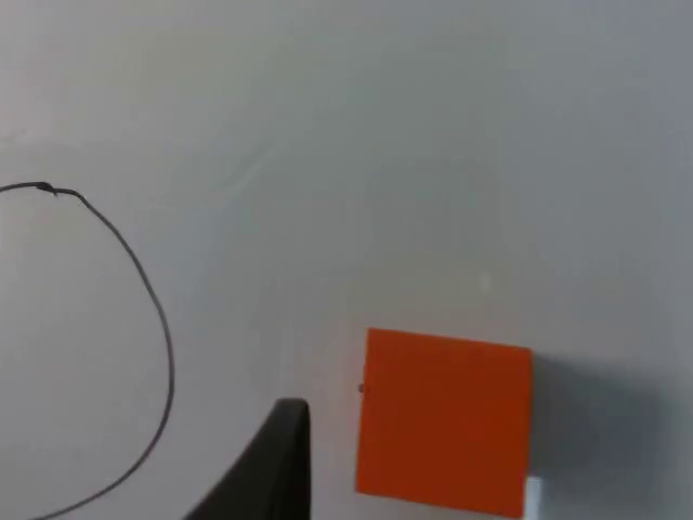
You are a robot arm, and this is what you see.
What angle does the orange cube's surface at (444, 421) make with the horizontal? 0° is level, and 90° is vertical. 1 degree.
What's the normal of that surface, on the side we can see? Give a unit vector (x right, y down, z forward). x=-0.13, y=-0.20, z=-0.97
